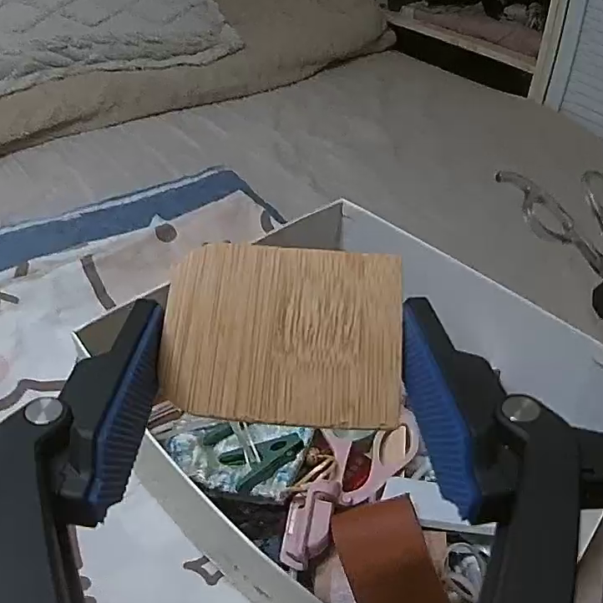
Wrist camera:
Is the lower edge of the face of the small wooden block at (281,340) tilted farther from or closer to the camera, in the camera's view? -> Closer to the camera
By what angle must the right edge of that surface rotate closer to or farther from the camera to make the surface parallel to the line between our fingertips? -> Turn it farther from the camera by 1°
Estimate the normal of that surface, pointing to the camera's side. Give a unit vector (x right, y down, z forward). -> [0.03, -0.31, -0.95]
